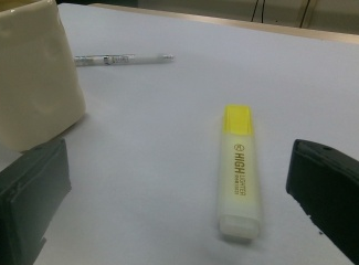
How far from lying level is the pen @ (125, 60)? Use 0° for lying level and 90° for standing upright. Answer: 1 degree.
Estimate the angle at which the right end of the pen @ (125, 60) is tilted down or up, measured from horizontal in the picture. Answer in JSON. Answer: {"direction": "up", "degrees": 1}
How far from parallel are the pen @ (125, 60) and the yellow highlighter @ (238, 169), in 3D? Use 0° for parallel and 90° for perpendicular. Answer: 82 degrees.
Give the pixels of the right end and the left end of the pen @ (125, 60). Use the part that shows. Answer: (173, 59) and (74, 61)
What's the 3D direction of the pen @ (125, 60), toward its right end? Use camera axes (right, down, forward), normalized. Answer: [1.00, 0.01, 0.01]
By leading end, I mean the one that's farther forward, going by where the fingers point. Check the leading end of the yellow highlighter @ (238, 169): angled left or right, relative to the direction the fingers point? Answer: Right.
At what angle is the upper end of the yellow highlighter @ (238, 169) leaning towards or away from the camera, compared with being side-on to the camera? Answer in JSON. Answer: {"direction": "away", "degrees": 44}
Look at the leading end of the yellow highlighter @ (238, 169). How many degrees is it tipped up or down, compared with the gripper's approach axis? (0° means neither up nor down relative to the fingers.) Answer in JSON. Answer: {"direction": "up", "degrees": 25}
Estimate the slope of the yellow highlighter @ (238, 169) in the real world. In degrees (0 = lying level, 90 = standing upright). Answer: 0 degrees.
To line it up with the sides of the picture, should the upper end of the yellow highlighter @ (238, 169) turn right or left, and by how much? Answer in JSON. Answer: {"turn": "right", "degrees": 2}
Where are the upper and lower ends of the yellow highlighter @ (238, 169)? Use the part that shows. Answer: (236, 103) and (240, 241)
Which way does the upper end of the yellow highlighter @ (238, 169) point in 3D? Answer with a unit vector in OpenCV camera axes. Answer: [0.15, -0.65, 0.74]
